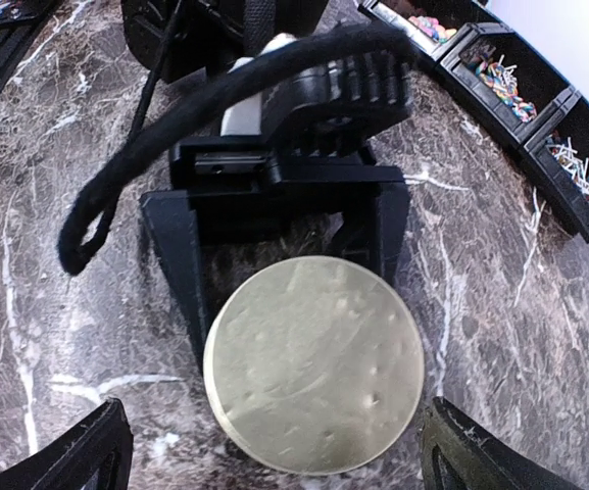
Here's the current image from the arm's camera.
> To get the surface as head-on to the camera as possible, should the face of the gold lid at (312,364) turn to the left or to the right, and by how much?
turn it 18° to the left
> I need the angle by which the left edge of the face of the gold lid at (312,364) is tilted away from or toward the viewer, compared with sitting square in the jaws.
12° toward the viewer
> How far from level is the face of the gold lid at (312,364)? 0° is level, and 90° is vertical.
1°
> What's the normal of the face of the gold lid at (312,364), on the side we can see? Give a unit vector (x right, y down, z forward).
(0.25, -0.42, -0.87)
